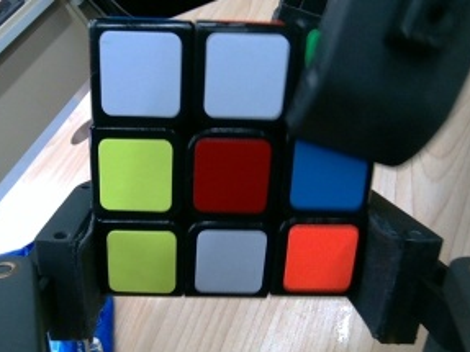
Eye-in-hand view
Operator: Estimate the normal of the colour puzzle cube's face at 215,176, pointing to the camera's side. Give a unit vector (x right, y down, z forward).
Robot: (0.10, 0.23, -0.97)
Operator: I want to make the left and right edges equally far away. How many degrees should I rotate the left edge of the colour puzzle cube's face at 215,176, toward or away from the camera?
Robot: turn it 3° away from the camera
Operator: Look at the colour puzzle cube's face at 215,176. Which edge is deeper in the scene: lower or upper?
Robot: lower
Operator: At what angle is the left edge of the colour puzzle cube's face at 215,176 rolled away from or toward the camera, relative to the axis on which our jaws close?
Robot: 3° away
